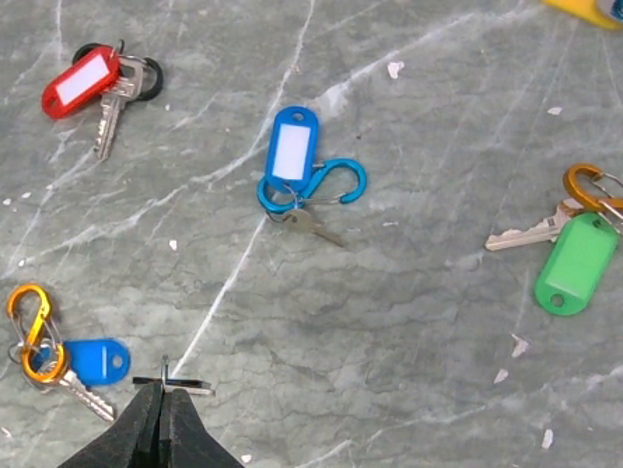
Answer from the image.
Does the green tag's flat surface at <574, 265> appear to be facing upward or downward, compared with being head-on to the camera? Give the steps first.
Normal (right, down, forward): (0.02, -0.32, -0.95)
Result: Up.
